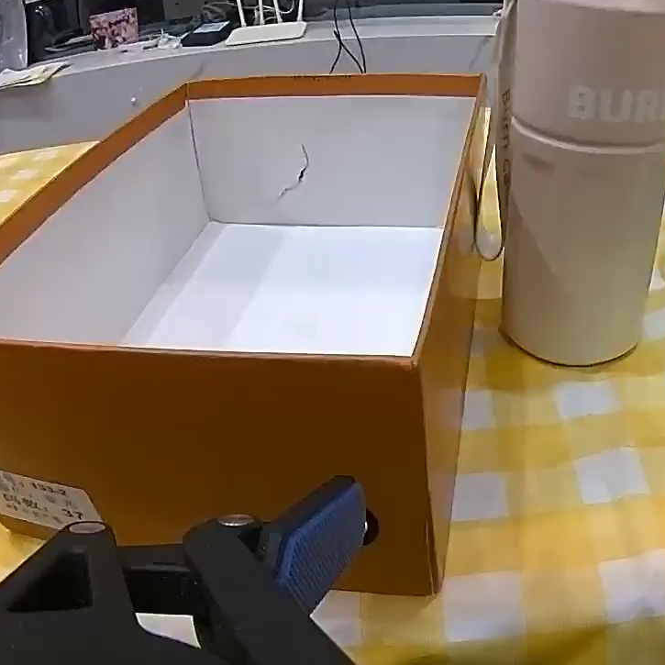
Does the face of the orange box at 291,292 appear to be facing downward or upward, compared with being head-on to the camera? upward
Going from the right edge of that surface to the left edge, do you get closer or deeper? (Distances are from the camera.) deeper
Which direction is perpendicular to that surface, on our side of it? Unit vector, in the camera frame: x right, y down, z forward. [-0.12, -0.78, -0.61]
